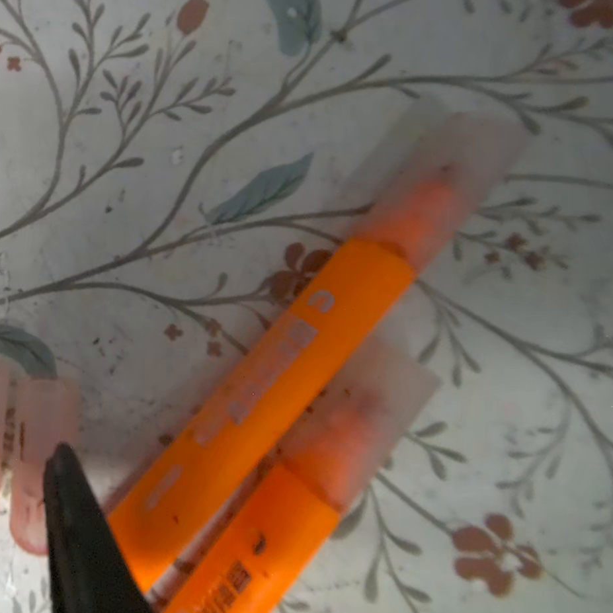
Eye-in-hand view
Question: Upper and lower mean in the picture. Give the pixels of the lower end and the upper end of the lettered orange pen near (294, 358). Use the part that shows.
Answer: (123, 562) and (496, 117)

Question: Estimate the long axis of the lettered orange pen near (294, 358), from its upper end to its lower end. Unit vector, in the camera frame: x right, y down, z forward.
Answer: [-0.60, 0.78, -0.16]

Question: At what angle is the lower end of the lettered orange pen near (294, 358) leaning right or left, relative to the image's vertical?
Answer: left by 40 degrees

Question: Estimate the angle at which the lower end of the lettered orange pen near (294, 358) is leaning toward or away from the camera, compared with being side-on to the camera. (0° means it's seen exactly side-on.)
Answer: toward by 5 degrees

